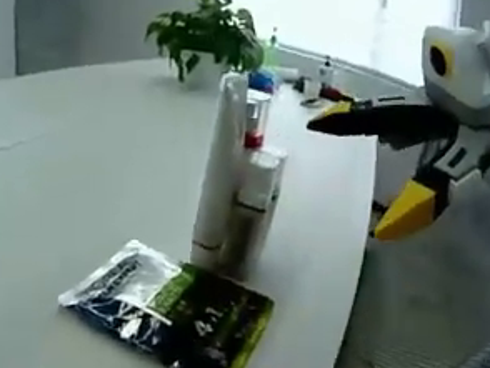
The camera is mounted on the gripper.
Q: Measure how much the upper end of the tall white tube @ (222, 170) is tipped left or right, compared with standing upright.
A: Right by 1 deg
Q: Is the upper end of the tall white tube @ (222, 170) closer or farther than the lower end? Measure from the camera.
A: Closer
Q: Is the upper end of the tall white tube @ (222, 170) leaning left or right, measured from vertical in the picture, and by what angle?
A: Right by 11 deg
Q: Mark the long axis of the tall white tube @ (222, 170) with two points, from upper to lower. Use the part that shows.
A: (238, 74) and (200, 266)
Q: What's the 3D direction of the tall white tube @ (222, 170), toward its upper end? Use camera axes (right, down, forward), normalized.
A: (0.22, -0.88, -0.42)
